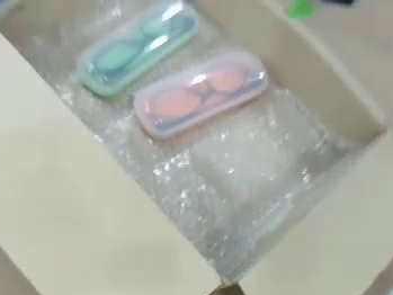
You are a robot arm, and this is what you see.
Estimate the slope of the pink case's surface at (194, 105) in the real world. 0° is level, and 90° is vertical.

0 degrees.

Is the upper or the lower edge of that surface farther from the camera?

The upper edge.

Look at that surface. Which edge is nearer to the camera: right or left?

The left edge.

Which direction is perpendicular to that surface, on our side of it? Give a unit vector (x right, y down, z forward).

x=0.21, y=-0.40, z=-0.89

